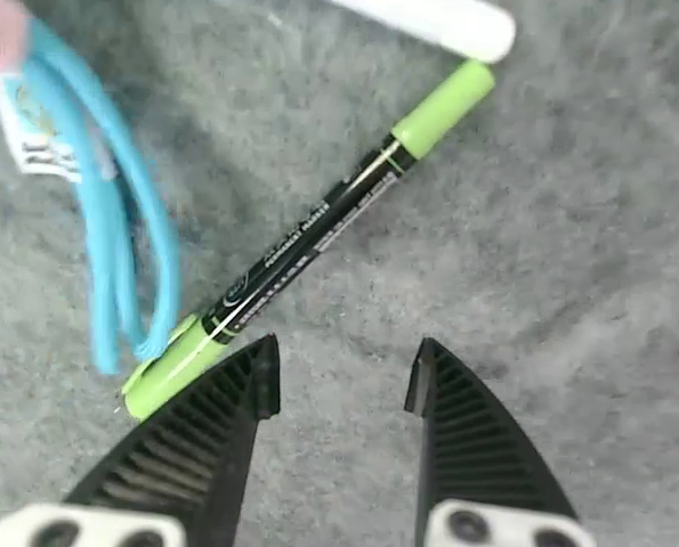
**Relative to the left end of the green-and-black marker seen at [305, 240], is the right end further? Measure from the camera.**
no

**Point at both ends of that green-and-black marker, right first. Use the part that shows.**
[486, 67] and [127, 409]

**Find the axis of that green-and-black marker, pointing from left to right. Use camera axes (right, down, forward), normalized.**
(0.72, -0.65, -0.24)

